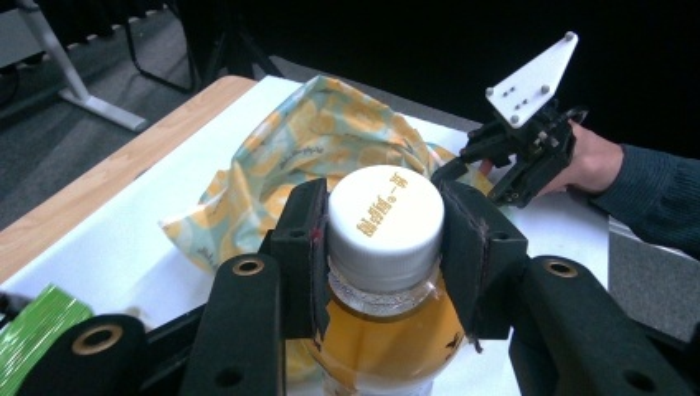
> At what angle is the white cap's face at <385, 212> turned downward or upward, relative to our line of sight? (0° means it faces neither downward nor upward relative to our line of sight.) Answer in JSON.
{"direction": "up", "degrees": 40}
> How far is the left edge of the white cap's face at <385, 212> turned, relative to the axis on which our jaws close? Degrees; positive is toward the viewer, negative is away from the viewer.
0
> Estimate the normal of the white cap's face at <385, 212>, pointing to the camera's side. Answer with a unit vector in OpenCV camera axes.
(-0.01, -0.67, -0.74)
